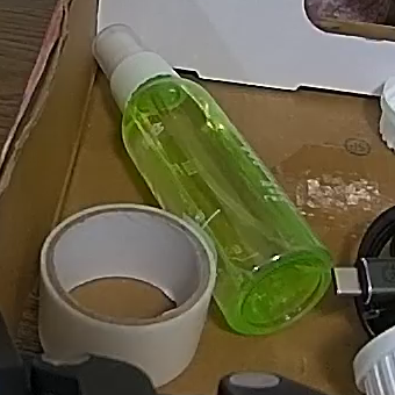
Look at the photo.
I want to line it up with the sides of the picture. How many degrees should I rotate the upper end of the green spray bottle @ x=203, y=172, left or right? Turn it right by 35 degrees
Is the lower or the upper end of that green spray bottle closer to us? The lower end
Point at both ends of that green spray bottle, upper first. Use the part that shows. x=101, y=30 and x=300, y=317
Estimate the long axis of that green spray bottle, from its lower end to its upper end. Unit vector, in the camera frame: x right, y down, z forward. (-0.44, -0.65, 0.62)
